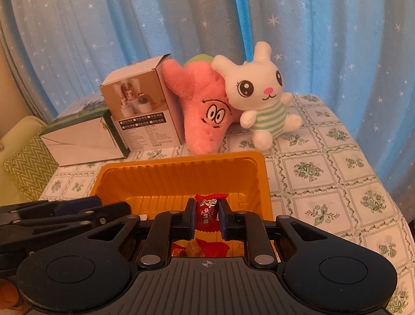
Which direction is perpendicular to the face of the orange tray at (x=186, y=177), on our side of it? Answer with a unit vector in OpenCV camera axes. [-0.12, 0.57, -0.81]
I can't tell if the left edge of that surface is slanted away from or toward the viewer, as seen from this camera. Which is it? Away.
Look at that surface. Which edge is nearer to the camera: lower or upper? Upper.
